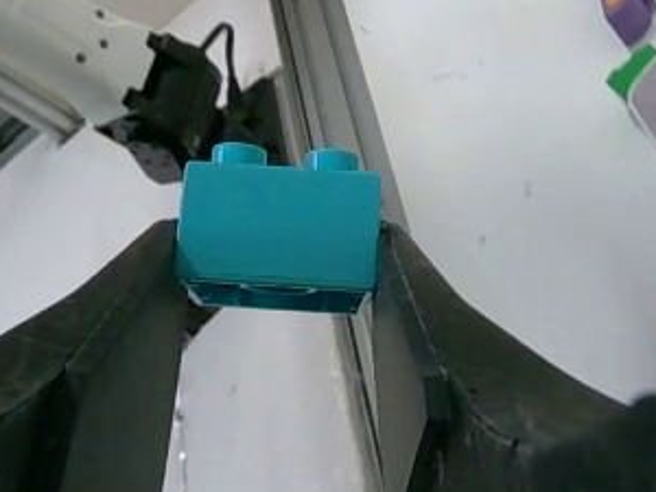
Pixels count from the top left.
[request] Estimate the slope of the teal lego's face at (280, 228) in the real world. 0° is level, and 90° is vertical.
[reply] 47 degrees
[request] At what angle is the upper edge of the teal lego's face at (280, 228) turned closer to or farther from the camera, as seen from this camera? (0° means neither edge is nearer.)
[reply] 7 degrees farther from the camera
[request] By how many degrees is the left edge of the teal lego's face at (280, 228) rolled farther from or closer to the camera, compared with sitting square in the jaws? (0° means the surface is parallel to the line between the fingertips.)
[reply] 1 degree closer to the camera
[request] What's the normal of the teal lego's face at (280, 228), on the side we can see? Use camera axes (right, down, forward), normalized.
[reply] (0.03, -0.10, -0.99)
